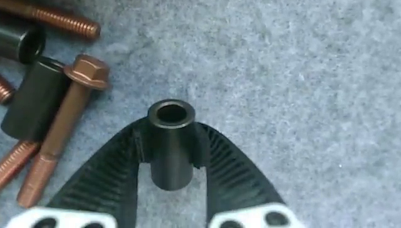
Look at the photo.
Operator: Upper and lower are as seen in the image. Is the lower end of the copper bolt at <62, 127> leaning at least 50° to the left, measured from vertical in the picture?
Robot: No
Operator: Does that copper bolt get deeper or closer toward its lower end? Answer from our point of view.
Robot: Deeper
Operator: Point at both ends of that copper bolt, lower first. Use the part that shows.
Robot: <25, 207> and <95, 58>
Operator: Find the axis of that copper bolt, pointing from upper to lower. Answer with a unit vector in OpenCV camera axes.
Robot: (-0.47, 0.85, 0.26)
